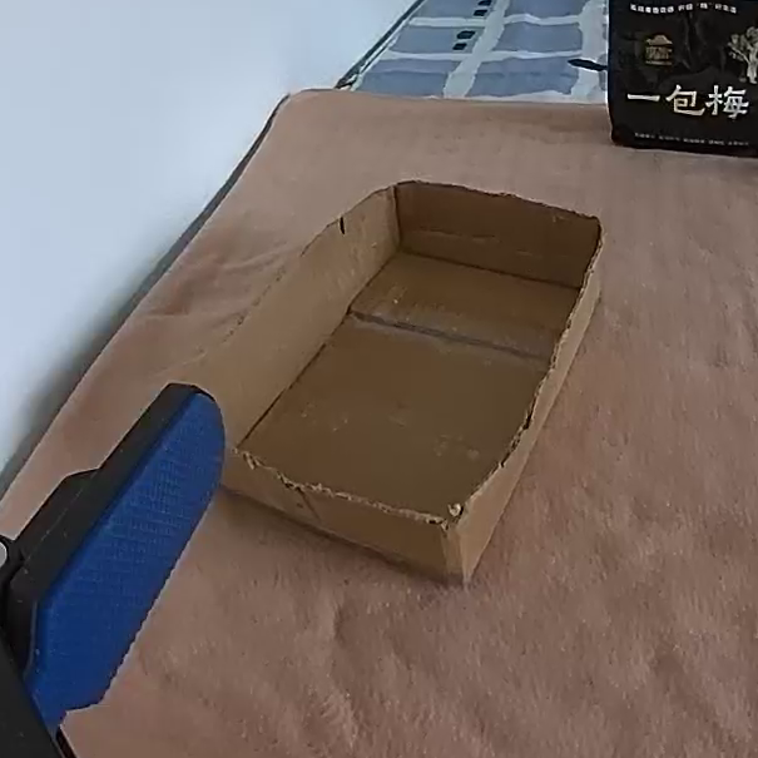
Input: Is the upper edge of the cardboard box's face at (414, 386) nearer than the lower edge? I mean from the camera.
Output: Nope.
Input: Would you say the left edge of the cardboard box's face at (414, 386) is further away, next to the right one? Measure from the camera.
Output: Yep.
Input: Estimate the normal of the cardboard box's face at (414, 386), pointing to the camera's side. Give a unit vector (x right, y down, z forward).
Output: [-0.14, -0.70, -0.70]
